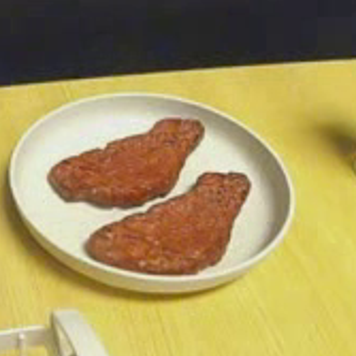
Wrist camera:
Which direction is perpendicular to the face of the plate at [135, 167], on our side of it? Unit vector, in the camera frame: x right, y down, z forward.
x=0.13, y=-0.70, z=-0.70
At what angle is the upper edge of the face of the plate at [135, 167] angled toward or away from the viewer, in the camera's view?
away from the viewer by 46 deg
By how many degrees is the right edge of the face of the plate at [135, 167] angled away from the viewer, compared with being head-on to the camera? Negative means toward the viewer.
7
